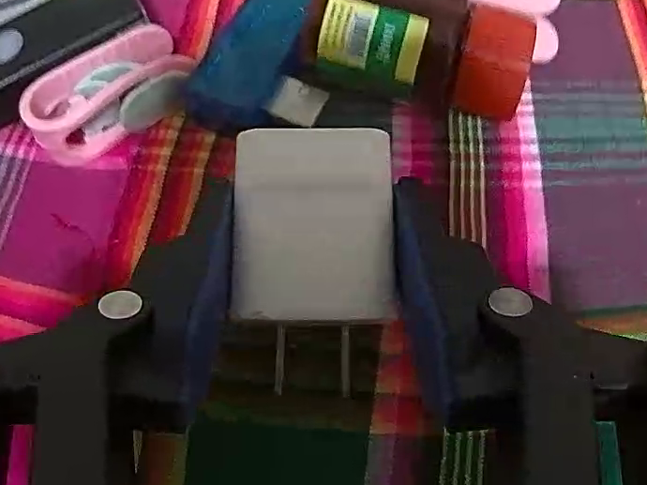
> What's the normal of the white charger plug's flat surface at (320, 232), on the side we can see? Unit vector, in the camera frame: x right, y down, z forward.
(-0.04, -0.20, -0.98)
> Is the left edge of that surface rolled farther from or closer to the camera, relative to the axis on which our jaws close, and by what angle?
farther from the camera by 4 degrees
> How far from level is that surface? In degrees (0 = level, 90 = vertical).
11 degrees
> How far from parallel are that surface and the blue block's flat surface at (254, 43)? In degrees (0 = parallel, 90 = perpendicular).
10 degrees
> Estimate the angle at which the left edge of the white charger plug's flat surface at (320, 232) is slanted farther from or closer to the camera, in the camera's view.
farther from the camera by 3 degrees
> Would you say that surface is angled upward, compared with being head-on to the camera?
yes
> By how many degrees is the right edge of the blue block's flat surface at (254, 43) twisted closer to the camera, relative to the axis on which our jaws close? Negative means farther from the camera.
4
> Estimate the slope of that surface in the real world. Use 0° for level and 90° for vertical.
1 degree
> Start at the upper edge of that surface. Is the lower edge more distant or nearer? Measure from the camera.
nearer
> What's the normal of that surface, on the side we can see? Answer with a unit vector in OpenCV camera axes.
(-0.04, -0.37, -0.93)
